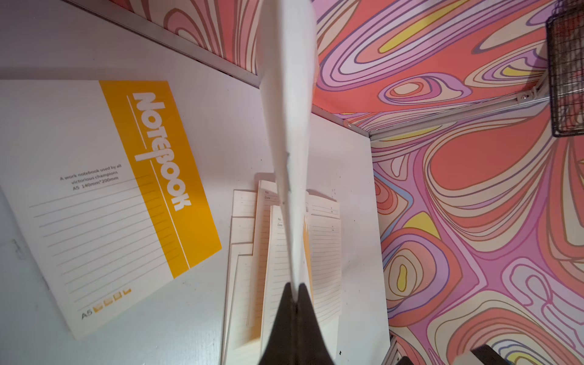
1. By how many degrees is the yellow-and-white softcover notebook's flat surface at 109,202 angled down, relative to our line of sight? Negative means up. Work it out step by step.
Normal (right, down, forward): [0.74, -0.10, -0.67]
Result: -2
